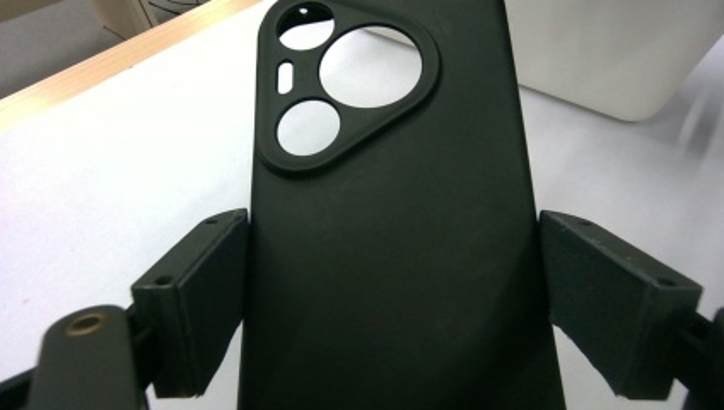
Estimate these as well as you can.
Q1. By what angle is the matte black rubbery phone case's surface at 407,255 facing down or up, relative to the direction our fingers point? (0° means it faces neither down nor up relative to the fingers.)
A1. 30 degrees up

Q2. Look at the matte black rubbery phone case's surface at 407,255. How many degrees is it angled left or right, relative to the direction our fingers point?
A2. 1 degree left

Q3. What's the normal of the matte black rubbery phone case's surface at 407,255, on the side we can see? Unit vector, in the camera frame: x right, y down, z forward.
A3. (-0.01, -0.22, -0.98)

